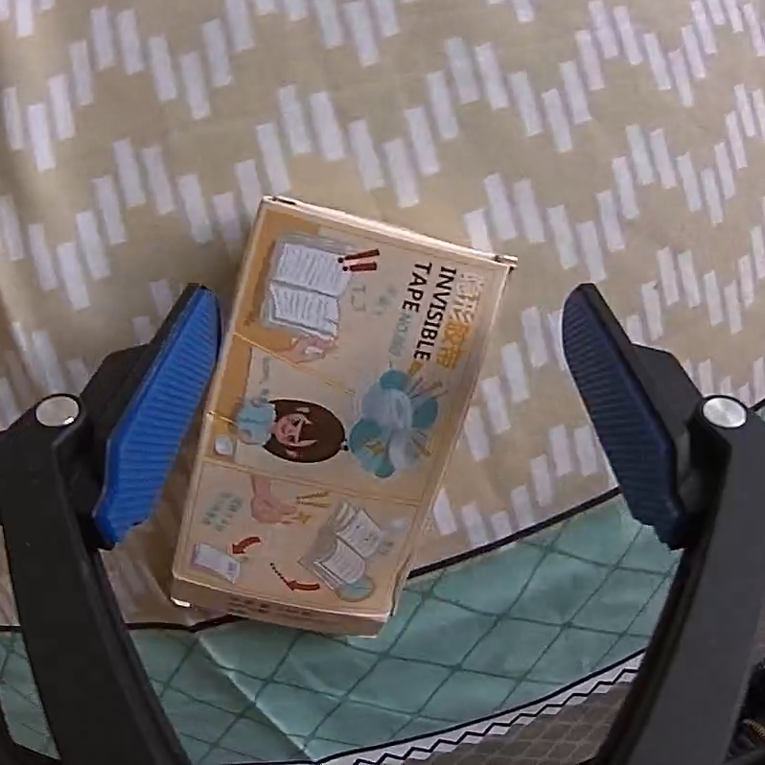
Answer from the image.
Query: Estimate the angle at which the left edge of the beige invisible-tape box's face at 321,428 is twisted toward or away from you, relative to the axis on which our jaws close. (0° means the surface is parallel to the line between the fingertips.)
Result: 5 degrees toward
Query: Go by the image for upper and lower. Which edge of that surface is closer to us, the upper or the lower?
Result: Upper
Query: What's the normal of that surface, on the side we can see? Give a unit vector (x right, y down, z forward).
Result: x=0.09, y=0.33, z=-0.94
